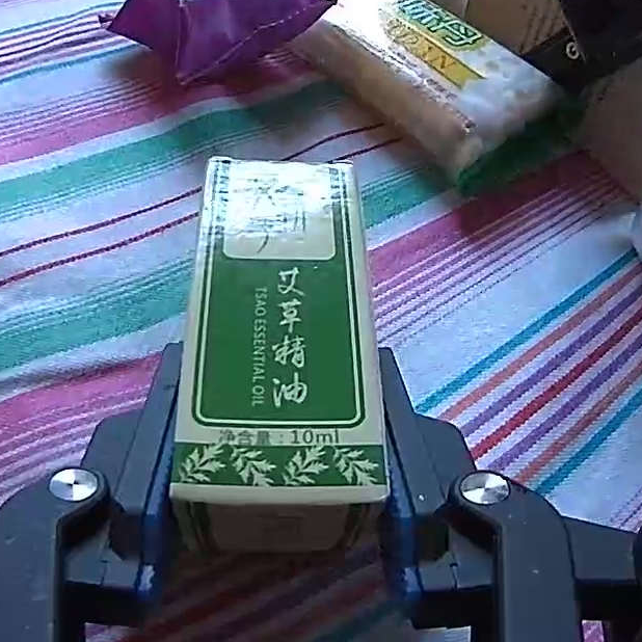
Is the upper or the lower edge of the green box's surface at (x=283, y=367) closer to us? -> Lower.
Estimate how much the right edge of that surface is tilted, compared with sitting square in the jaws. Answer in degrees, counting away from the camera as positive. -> -2
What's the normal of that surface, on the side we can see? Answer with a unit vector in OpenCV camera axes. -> (0.04, -0.53, -0.85)
